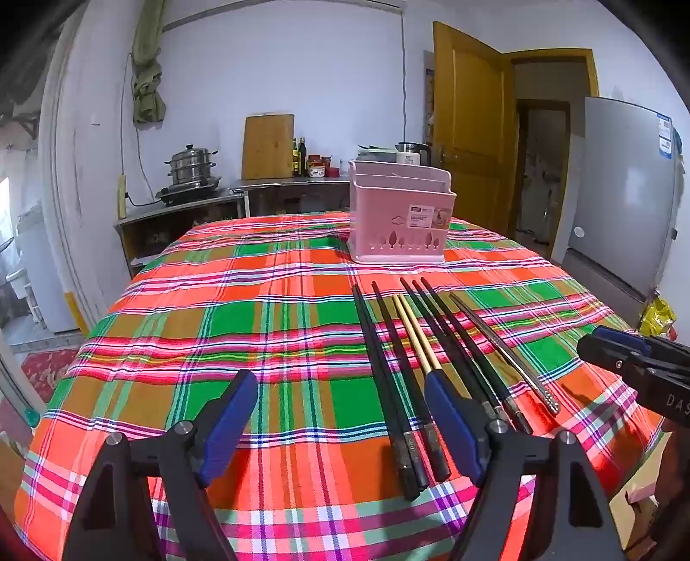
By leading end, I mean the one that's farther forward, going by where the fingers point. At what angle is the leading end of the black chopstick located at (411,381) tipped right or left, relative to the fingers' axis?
5 degrees left
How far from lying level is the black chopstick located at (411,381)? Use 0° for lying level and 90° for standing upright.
0 degrees
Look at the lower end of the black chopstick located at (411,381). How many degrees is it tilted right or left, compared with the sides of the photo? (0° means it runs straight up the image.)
20 degrees right
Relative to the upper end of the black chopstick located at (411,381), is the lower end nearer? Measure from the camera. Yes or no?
yes
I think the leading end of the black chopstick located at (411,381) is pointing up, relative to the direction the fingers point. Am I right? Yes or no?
yes
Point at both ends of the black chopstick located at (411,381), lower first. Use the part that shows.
(444,480) and (372,282)
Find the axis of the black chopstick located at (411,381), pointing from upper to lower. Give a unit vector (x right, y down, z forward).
[0.10, 0.46, -0.88]
